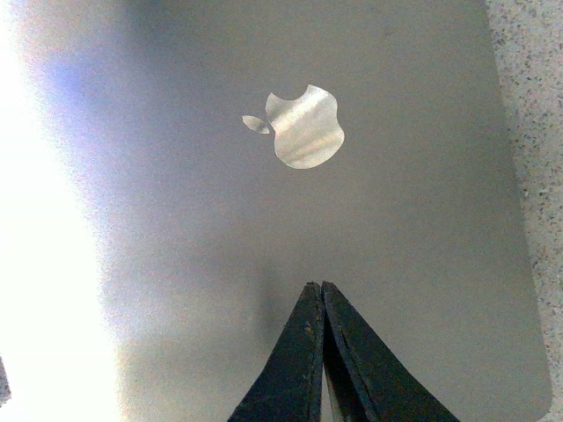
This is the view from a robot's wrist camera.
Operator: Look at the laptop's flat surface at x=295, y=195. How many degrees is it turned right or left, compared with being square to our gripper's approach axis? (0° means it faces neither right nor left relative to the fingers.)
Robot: right by 22 deg
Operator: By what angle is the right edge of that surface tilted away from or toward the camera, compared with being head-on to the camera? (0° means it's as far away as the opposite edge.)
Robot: away by 21 deg
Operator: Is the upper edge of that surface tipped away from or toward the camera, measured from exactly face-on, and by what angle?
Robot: away by 5 deg
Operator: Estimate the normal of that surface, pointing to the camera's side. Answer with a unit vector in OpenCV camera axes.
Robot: x=0.33, y=-0.04, z=-0.94
